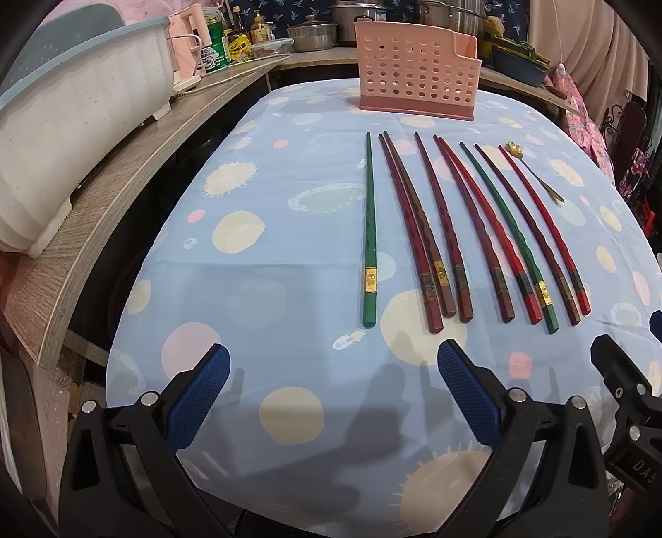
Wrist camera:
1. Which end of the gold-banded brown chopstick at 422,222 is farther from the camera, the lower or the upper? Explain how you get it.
Ends: upper 383,131; lower 452,317
Axis, lower to upper (right, down, forward): [-0.03, -0.82, 0.57]
Result: Upper.
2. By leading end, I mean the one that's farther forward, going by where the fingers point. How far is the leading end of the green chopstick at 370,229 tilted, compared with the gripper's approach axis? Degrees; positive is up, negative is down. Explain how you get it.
Ends: upper 367,131; lower 369,327
Axis, lower to upper (right, down, forward): [0.09, -0.82, 0.57]
Fingers: [-0.01, -0.27, 0.96]
Result: 40
